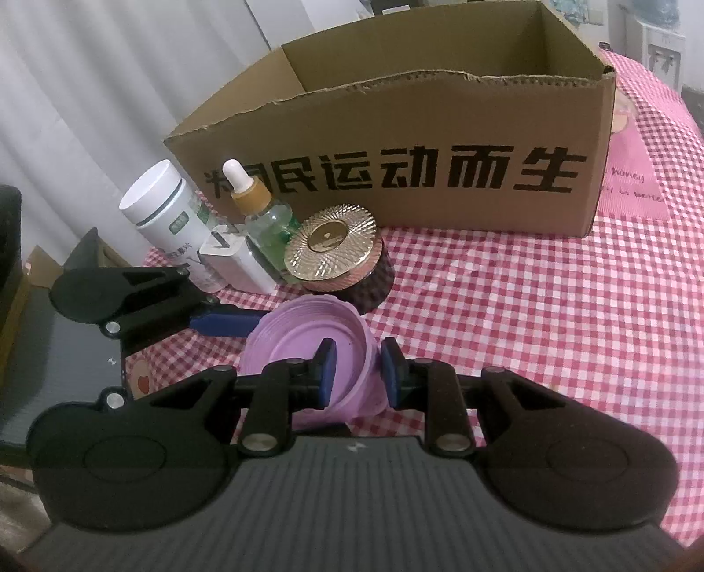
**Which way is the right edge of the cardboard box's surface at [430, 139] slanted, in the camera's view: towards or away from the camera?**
Towards.

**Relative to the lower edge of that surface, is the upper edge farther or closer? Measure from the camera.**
Closer.

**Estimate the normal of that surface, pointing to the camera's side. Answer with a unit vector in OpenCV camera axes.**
(-0.31, 0.85, -0.42)

